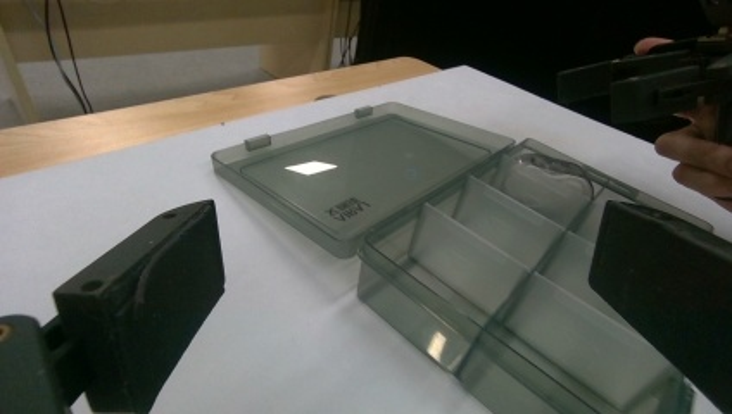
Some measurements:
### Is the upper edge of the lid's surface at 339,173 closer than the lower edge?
nope

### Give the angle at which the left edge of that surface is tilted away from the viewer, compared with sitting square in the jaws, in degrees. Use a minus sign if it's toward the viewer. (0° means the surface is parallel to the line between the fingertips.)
-10

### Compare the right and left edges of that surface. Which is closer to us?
the left edge

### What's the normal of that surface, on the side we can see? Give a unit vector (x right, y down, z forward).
x=0.18, y=-0.76, z=-0.63

